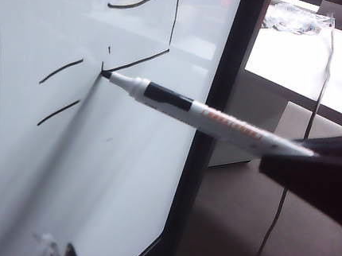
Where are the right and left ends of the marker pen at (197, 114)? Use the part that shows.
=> (310, 164) and (101, 72)
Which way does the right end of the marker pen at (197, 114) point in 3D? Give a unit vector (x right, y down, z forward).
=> [0.90, 0.42, -0.07]
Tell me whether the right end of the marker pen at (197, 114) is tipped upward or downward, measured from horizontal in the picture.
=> Downward.
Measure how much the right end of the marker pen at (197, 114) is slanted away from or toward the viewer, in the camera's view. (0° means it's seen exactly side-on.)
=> 1° toward the viewer.
